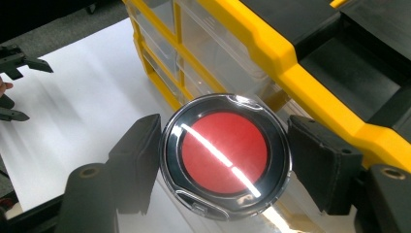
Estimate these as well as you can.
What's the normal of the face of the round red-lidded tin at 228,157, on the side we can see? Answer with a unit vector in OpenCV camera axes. (-0.01, -0.21, -0.98)
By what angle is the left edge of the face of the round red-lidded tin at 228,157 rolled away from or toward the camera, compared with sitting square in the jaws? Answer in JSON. {"direction": "away", "degrees": 1}
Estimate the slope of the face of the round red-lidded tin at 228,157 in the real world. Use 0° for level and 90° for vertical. 12°
